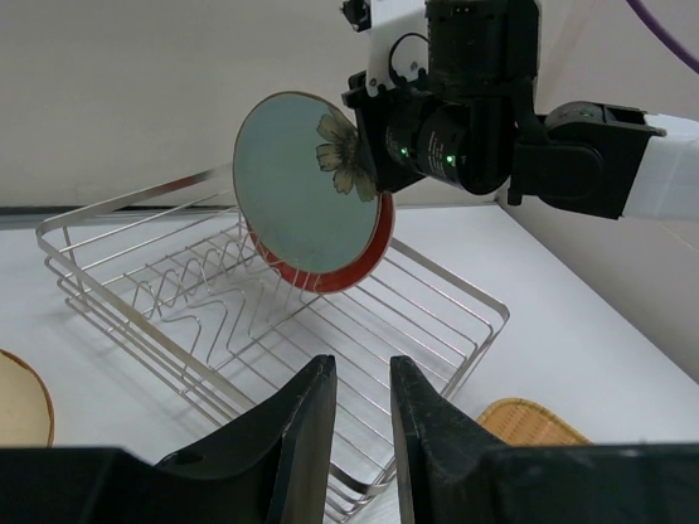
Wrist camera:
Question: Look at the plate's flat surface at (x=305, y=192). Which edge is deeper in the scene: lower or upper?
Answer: the lower edge

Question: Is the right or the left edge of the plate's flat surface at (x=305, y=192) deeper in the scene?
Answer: the left edge

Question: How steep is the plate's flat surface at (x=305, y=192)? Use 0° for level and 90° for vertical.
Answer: 85 deg

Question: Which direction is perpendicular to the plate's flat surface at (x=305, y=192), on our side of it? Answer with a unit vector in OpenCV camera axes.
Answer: (-0.37, 0.38, -0.85)

